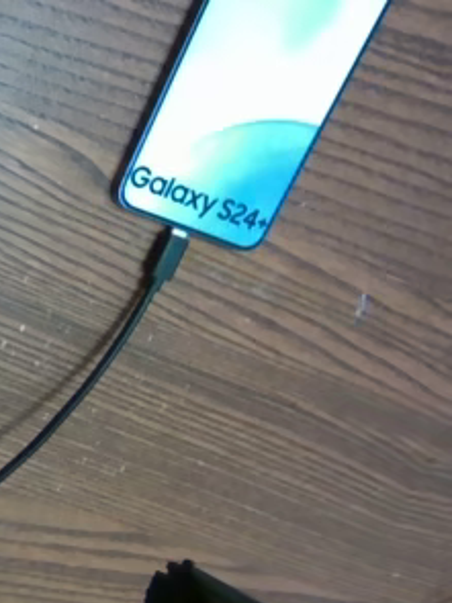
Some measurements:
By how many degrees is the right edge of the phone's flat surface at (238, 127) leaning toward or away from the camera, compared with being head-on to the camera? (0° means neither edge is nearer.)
37° away
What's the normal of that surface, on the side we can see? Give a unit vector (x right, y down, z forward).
(0.59, 0.25, -0.77)
